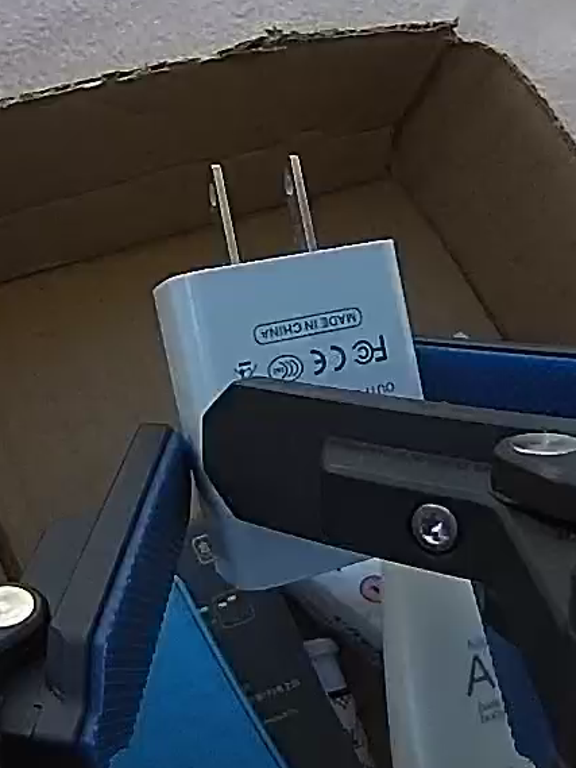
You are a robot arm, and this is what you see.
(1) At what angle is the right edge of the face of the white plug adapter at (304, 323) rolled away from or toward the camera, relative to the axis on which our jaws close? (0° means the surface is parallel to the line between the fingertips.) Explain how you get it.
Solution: Normal (right, down, forward): [0.31, -0.03, -0.95]
Line between the fingertips: [1.00, 0.01, -0.03]
Result: Away by 19 degrees
